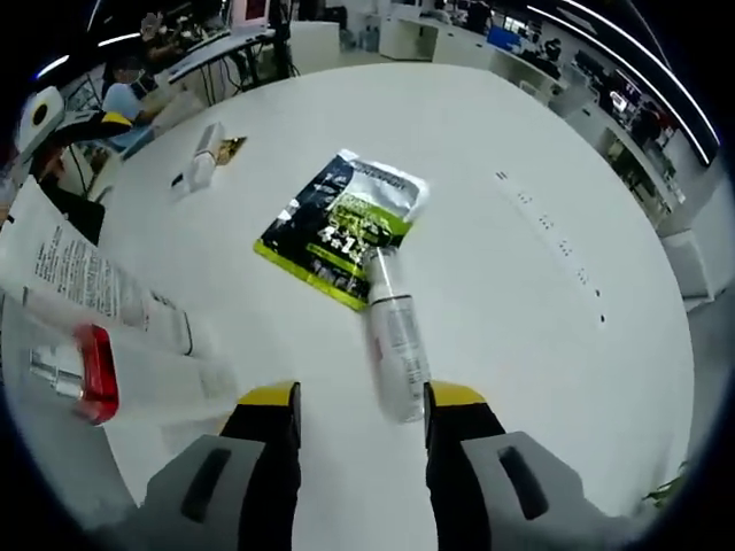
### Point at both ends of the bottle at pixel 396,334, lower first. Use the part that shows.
411,421 and 379,247

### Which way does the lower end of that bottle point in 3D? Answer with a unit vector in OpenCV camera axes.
(0.15, 0.90, -0.40)

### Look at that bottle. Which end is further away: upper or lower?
The upper end.

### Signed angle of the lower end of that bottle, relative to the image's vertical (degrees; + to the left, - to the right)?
-10

